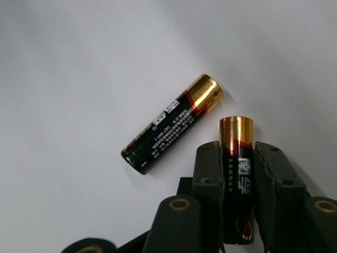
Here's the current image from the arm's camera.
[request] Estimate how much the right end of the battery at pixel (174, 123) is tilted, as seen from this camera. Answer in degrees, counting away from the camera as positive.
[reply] 6
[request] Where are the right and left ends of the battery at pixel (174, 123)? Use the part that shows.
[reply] (216, 82) and (130, 164)
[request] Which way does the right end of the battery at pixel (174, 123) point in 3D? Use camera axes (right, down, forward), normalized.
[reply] [0.72, -0.69, 0.08]
